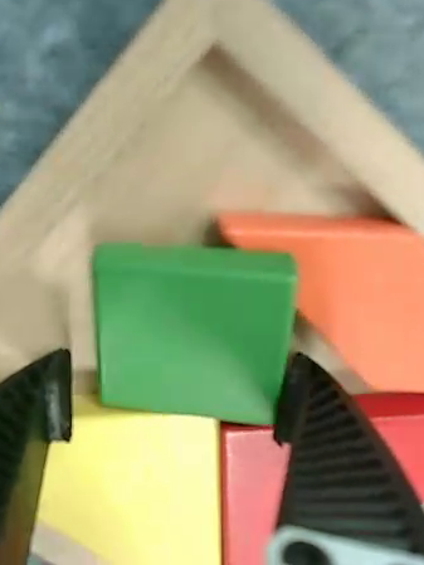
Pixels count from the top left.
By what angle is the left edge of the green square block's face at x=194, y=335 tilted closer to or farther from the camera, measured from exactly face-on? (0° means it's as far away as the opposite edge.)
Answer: Farther from the camera by 3°.
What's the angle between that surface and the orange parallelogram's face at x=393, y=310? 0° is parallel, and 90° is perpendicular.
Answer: 6°.
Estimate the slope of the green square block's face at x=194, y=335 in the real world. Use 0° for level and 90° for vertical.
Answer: 10°.
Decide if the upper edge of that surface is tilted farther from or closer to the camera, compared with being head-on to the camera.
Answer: Closer to the camera.
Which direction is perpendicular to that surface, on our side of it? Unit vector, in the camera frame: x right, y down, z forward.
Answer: x=-0.02, y=0.51, z=-0.86
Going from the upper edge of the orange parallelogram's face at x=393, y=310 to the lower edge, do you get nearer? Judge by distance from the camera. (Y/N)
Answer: N
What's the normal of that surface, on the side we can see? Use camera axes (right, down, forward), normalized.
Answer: x=0.07, y=0.46, z=-0.88
